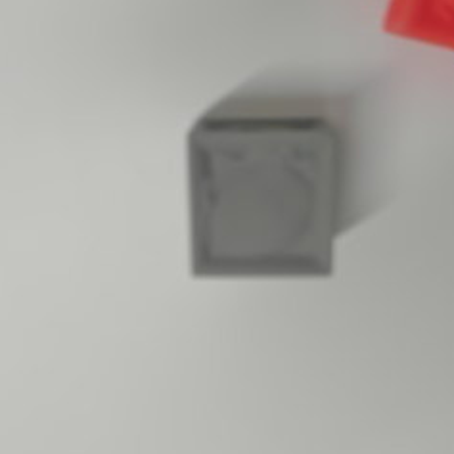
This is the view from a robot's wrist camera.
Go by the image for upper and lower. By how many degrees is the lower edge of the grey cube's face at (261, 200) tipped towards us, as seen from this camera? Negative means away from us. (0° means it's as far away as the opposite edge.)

-6

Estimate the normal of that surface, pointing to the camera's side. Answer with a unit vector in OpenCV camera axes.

[-0.01, 0.13, -0.99]

